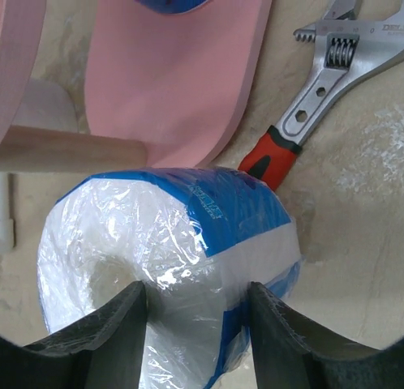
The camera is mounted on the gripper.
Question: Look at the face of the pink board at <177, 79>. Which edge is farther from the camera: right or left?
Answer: Left.

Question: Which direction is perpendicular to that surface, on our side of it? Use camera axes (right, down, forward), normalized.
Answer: [-0.56, 0.02, -0.83]

